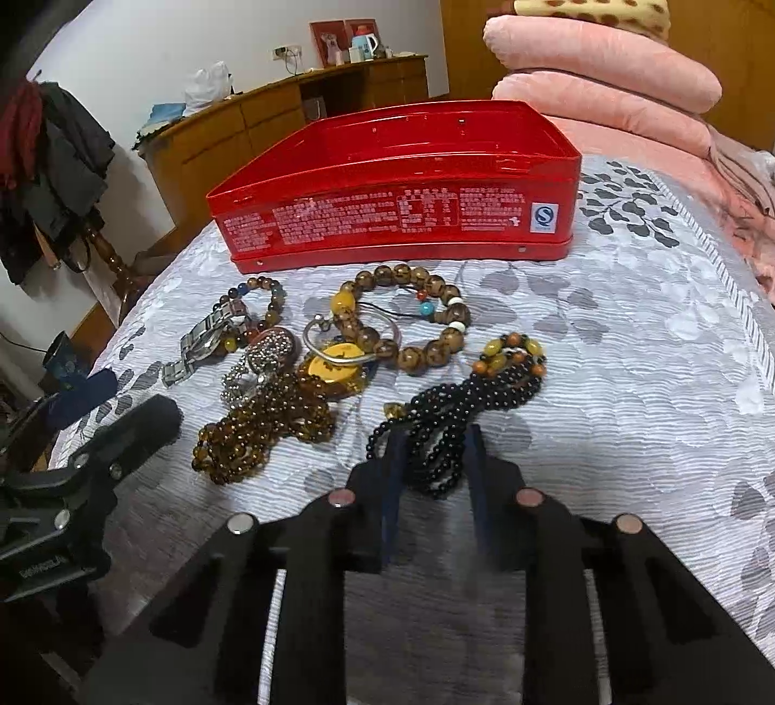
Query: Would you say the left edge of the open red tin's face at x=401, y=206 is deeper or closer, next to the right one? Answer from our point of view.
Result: Deeper
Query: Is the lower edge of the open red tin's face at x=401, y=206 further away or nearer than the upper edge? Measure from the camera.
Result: Further away
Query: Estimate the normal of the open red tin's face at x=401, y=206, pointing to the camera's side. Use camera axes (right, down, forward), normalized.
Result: (-0.17, 0.77, -0.61)
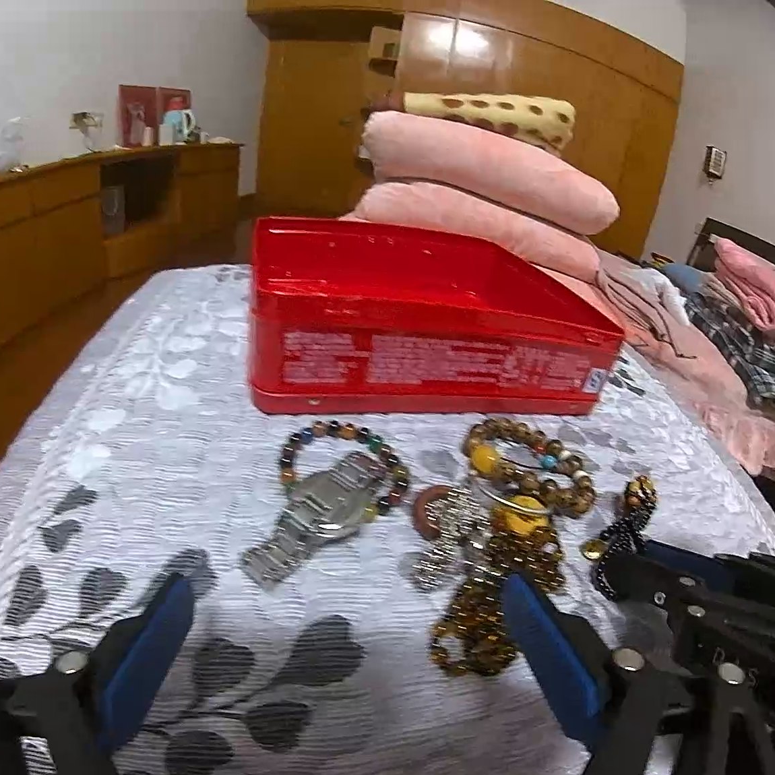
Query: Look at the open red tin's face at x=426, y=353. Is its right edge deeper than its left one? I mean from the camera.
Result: Yep
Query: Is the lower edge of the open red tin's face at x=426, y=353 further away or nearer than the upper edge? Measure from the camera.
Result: Further away
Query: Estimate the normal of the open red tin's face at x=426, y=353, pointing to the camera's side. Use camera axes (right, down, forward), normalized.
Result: (0.25, 0.54, -0.80)
